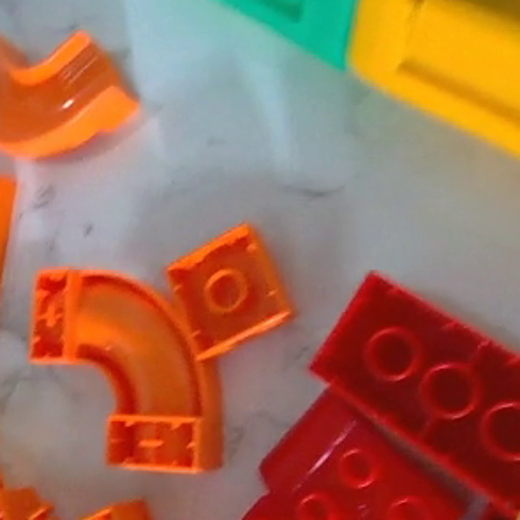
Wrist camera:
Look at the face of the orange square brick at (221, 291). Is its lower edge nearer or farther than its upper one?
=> Nearer
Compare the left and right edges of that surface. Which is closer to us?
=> The right edge
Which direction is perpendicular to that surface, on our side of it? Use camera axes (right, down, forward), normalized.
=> (-0.36, -0.23, -0.90)
